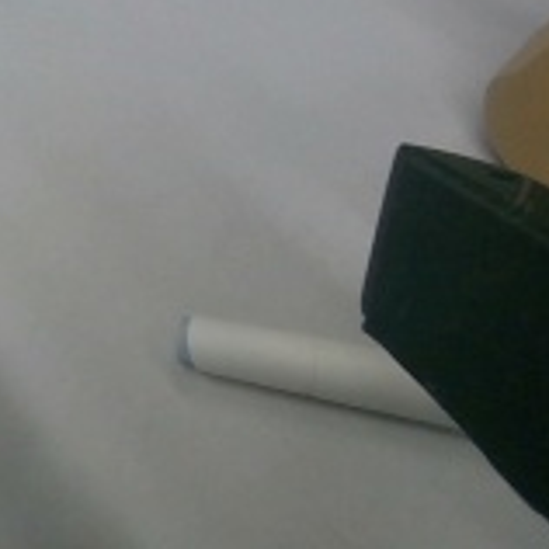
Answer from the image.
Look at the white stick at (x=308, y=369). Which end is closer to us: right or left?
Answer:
left
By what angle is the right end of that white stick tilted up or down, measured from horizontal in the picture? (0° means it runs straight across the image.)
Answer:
14° down
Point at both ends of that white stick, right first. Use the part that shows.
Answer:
(x=459, y=406) and (x=179, y=337)
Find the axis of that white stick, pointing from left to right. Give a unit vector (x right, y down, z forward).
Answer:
[0.98, 0.19, 0.11]
